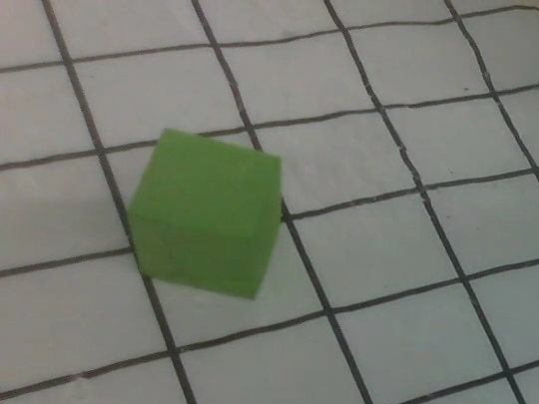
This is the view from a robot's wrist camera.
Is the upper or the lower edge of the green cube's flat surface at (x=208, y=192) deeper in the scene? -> Upper.
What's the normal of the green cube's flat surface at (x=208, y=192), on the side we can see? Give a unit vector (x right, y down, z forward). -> [0.01, -0.59, -0.81]
